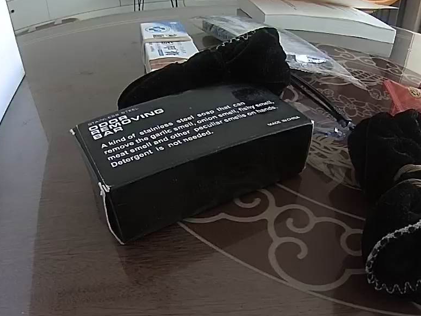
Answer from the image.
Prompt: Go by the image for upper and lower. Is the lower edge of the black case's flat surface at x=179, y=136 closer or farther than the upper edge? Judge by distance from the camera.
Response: Closer.

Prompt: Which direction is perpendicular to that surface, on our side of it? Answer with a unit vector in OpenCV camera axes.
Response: (0.01, -0.78, -0.62)

